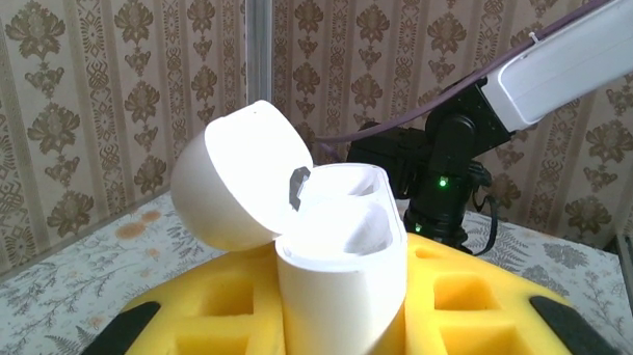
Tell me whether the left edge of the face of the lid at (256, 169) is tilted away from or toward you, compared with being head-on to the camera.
toward me

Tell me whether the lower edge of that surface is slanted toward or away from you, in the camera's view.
toward me

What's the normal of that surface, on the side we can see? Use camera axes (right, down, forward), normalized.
x=0.64, y=-0.47, z=-0.61

